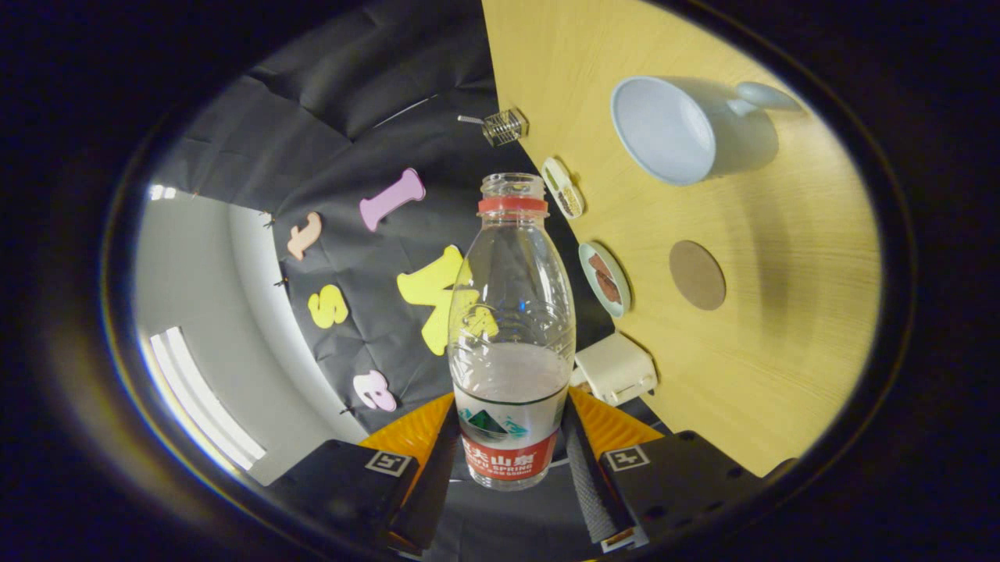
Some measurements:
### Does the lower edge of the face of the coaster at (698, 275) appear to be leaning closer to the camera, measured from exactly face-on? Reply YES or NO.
NO

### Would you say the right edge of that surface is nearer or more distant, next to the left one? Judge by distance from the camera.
nearer

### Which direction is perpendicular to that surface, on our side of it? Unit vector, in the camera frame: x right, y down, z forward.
[-0.90, 0.43, 0.09]

